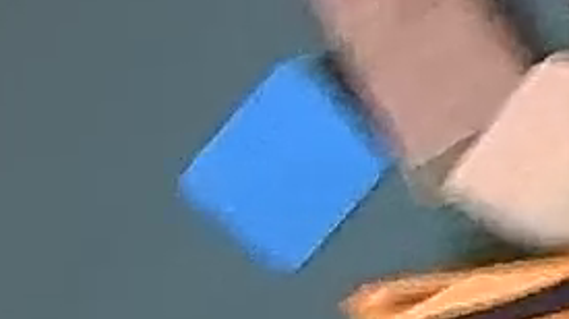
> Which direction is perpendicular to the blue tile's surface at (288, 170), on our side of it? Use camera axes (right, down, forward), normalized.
(0.06, 0.02, -1.00)
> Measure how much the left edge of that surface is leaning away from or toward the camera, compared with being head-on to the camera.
4° toward the camera.
